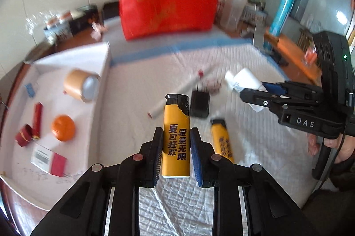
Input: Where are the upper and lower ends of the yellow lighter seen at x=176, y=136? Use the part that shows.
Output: x=176, y=93 and x=176, y=178
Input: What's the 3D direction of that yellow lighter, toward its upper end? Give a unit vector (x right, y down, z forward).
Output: (0.00, -0.95, 0.32)
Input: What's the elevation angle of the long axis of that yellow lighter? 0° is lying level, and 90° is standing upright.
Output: 11 degrees
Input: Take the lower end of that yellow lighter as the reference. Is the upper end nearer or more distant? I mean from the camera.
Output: more distant
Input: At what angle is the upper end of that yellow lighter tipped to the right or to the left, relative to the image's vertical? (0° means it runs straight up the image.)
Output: 0 degrees
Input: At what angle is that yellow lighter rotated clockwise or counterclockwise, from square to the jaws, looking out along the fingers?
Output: 0 degrees
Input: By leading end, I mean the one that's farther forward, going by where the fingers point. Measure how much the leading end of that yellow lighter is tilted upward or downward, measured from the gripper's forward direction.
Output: upward by 49 degrees
